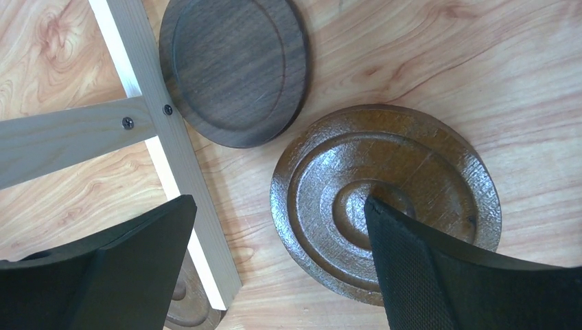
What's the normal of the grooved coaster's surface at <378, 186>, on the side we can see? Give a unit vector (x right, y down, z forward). x=-0.34, y=0.34, z=-0.88
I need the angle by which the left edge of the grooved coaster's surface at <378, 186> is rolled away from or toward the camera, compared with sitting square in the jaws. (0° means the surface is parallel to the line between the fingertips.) 20° away from the camera
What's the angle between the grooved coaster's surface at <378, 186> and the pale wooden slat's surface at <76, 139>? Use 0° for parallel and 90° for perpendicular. 88°
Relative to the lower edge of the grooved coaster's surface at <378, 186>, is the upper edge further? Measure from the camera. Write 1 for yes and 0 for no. 0
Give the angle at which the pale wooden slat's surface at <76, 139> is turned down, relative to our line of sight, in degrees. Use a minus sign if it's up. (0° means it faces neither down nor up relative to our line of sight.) -8
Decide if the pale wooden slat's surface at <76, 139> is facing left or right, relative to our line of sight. right
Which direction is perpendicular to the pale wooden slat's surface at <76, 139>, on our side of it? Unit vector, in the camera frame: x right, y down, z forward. x=0.91, y=-0.07, z=-0.42
